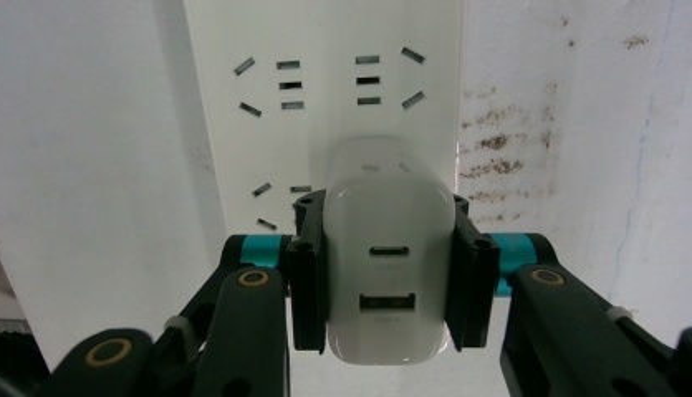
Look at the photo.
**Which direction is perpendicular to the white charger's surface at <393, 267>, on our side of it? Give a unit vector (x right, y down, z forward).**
[0.03, 0.31, -0.95]

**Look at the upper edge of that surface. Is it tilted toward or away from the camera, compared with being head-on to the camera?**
Toward the camera

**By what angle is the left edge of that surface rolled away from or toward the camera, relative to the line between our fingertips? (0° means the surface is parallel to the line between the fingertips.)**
1° toward the camera

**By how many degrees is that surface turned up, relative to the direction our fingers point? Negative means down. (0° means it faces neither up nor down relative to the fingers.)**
0

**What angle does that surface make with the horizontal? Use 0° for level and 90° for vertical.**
4°

